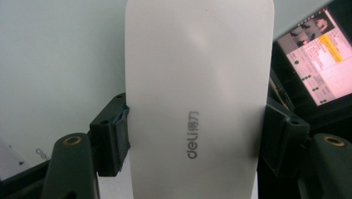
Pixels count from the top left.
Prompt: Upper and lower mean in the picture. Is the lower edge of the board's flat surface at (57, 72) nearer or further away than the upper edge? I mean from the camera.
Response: Further away

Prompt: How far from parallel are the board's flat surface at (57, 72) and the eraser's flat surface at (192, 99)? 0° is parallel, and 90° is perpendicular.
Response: 5 degrees

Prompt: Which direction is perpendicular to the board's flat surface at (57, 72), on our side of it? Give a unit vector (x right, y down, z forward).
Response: (-0.04, 0.27, -0.96)

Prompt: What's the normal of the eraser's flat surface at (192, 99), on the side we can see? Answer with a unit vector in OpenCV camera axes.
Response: (-0.05, 0.19, -0.98)

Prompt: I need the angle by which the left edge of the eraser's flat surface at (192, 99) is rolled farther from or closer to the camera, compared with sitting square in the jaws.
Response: Farther by 3 degrees

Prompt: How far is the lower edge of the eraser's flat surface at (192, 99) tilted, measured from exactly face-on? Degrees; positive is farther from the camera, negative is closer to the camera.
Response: 11

